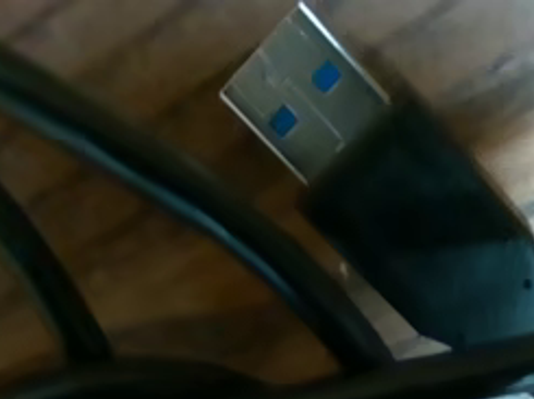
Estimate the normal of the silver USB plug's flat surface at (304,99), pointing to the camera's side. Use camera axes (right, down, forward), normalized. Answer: (-0.12, 0.18, -0.98)
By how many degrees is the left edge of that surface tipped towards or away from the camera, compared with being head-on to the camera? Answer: away from the camera by 4°
